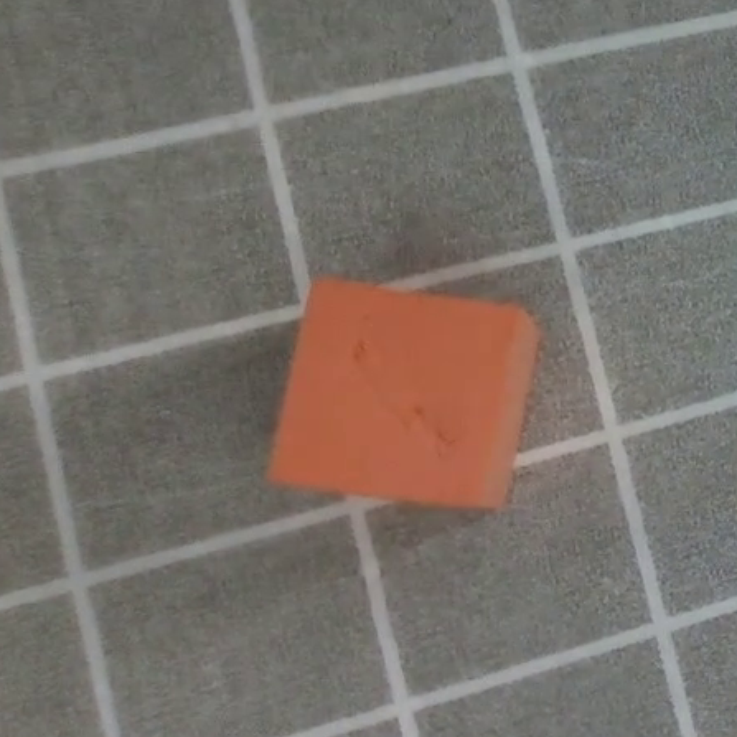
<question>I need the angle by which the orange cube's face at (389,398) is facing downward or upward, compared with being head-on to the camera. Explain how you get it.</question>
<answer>Normal (right, down, forward): [-0.18, -0.08, -0.98]
Result: 3° upward</answer>
